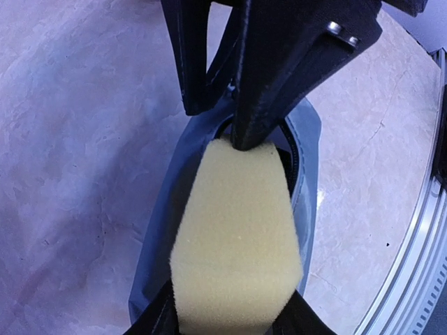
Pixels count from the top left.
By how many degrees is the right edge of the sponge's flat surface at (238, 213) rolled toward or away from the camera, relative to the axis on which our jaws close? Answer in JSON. {"direction": "away", "degrees": 7}
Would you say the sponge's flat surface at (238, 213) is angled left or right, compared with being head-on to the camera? Right
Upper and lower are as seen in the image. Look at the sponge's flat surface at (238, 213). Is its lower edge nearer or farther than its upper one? Nearer
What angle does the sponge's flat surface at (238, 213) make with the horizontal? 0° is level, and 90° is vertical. 42°
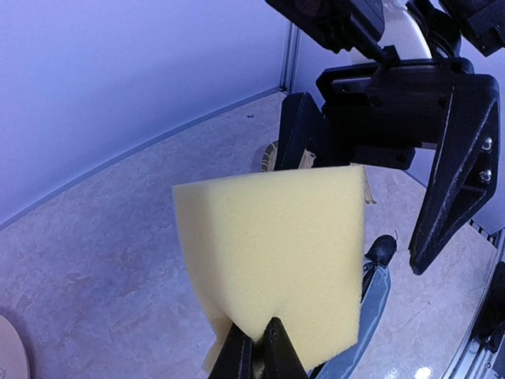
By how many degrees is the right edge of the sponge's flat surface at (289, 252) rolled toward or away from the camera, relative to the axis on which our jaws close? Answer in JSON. {"direction": "away", "degrees": 30}
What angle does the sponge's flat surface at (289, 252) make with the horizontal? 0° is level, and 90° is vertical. 48°
